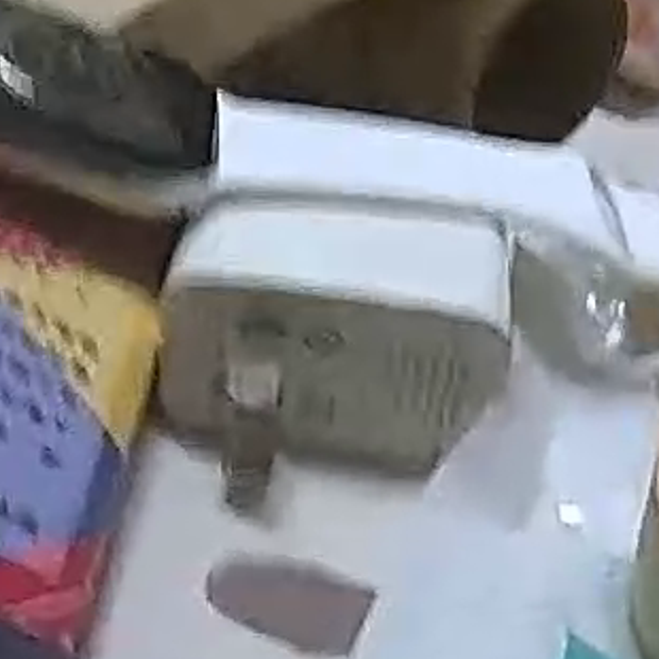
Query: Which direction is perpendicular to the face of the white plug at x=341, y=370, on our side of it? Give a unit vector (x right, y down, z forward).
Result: [0.00, 0.25, -0.97]
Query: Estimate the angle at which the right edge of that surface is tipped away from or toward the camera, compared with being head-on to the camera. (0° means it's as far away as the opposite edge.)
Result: 1 degree away.
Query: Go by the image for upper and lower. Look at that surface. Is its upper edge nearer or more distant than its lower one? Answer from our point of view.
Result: Nearer.
